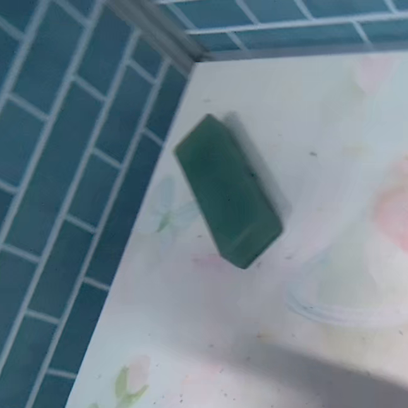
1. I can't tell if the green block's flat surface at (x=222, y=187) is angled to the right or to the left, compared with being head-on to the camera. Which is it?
to the left
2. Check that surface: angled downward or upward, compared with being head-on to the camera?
upward
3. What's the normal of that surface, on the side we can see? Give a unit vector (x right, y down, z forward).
x=-0.73, y=-0.47, z=-0.50
